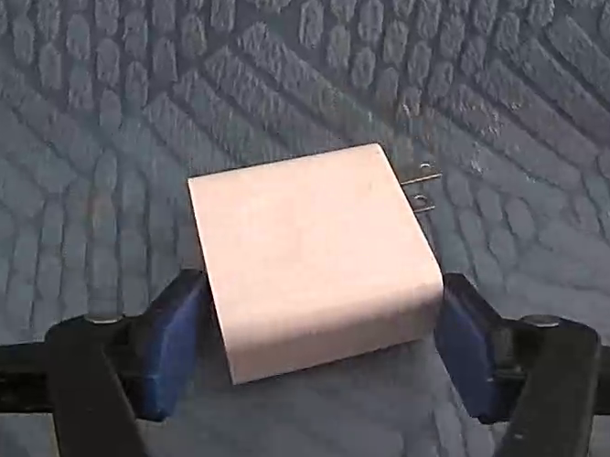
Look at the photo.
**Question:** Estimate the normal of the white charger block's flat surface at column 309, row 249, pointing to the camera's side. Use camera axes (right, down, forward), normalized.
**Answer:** (0.01, -0.61, -0.79)

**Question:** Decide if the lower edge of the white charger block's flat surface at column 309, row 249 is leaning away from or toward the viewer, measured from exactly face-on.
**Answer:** Toward the viewer.

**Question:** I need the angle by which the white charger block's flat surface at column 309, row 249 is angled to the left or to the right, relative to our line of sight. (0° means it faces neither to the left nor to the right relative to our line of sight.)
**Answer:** To the right by 1 deg.

